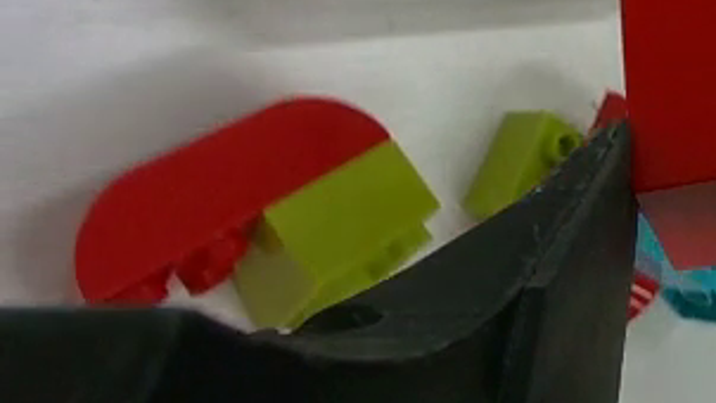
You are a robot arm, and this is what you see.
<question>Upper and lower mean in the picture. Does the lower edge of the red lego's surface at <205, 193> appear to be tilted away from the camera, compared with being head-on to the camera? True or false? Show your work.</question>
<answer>Normal (right, down, forward): [0.25, -0.31, -0.92]
Result: False</answer>
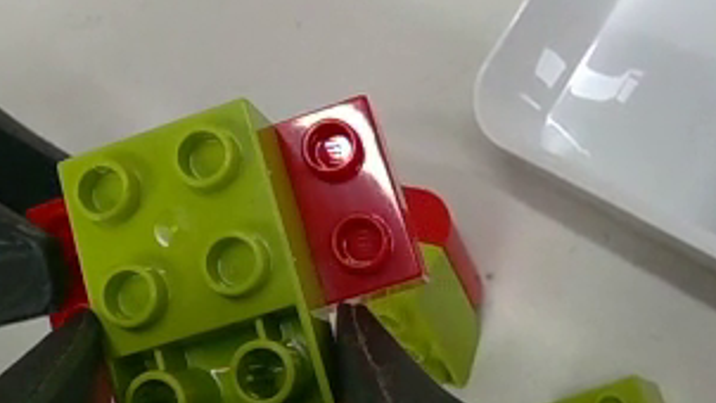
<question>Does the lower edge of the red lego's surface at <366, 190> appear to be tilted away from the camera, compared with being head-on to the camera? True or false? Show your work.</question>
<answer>Normal (right, down, forward): [-0.01, -0.16, -0.99]
Result: False</answer>
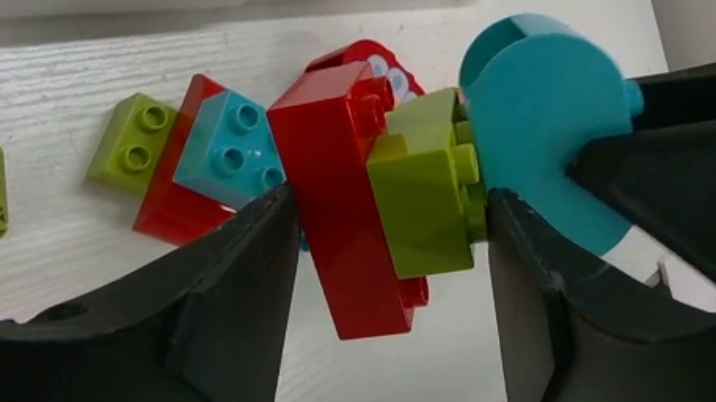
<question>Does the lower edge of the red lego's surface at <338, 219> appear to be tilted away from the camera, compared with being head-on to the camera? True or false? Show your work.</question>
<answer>Normal (right, down, forward): [-0.19, 0.47, -0.86]
Result: True</answer>
